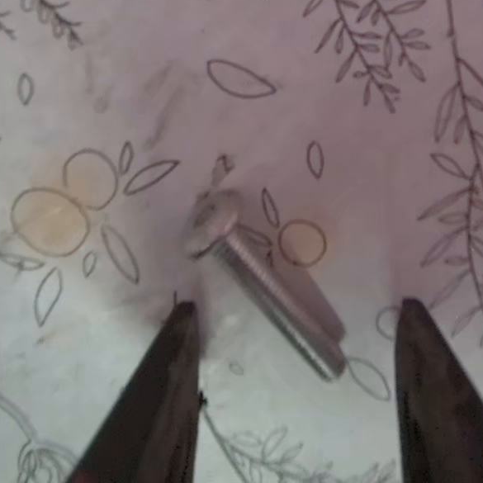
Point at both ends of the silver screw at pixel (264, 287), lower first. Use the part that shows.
(341, 374) and (193, 207)

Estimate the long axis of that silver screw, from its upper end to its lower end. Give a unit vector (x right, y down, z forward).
x=0.66, y=0.66, z=0.36

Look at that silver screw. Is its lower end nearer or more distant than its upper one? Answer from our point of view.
More distant.

